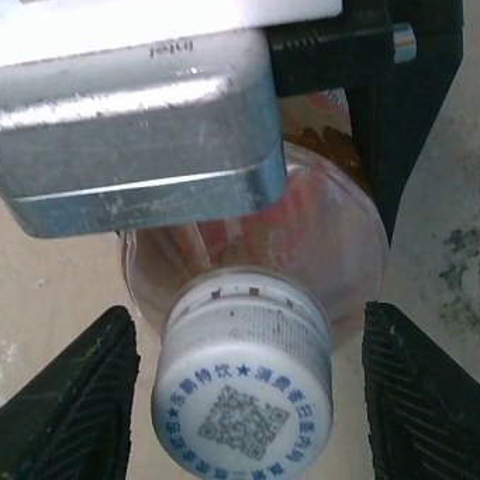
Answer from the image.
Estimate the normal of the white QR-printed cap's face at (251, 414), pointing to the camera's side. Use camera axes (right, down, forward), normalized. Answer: (-0.03, 0.50, -0.86)
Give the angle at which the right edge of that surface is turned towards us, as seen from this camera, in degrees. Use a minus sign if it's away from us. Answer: 2
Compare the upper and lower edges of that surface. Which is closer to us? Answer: upper
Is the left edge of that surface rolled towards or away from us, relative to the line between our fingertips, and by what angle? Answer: away by 1 degree
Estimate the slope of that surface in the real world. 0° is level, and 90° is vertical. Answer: 30 degrees
